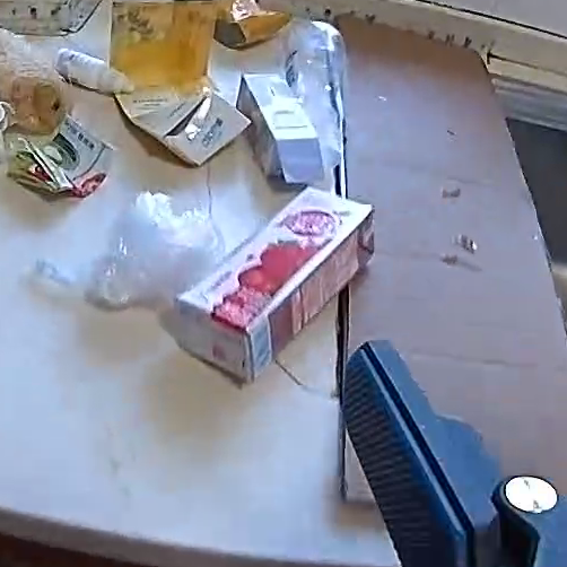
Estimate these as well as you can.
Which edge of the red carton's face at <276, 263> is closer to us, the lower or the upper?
lower
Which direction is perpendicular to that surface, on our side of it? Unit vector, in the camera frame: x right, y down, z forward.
(-0.05, -0.78, -0.63)
